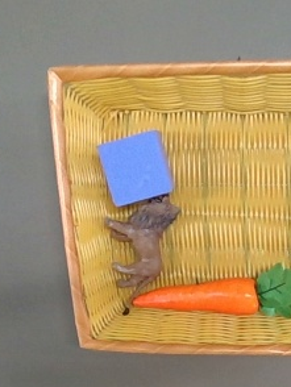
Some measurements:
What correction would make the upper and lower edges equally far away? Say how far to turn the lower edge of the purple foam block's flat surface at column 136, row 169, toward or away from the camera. Turn it away from the camera by 3 degrees
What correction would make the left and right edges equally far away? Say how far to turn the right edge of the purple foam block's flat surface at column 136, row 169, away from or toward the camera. Turn it away from the camera by 4 degrees
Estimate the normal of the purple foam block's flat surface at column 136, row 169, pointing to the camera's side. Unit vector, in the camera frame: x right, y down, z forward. (-0.05, -0.02, -1.00)
